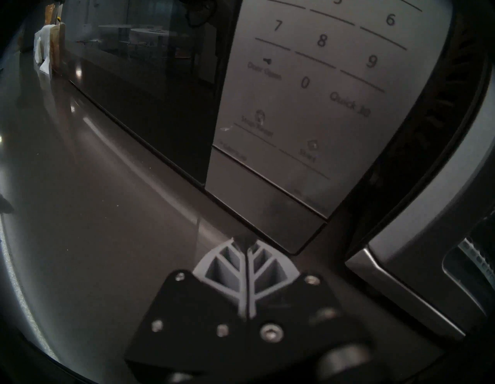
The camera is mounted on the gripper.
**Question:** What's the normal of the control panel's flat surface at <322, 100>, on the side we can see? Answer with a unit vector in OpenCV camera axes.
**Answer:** (-0.55, 0.46, -0.70)

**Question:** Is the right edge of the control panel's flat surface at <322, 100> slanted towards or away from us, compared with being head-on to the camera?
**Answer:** Towards

